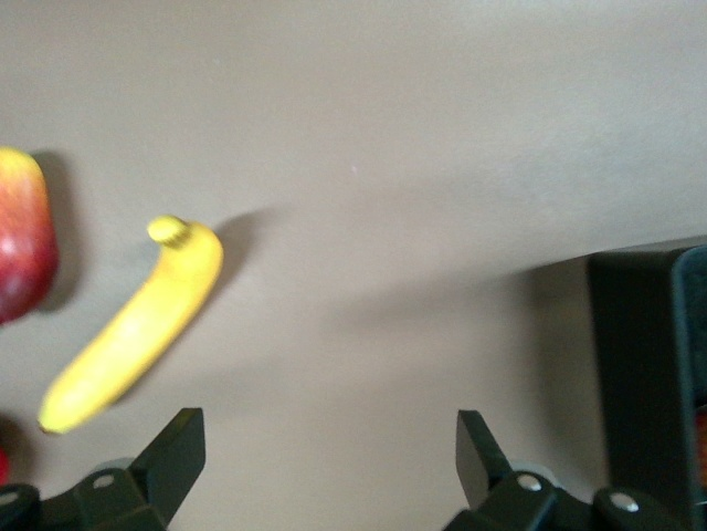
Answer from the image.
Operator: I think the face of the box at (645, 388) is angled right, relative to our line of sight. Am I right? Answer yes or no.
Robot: no
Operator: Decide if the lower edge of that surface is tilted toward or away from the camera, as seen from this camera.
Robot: away
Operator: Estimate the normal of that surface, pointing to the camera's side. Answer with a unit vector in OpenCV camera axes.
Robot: x=-0.99, y=0.14, z=0.06
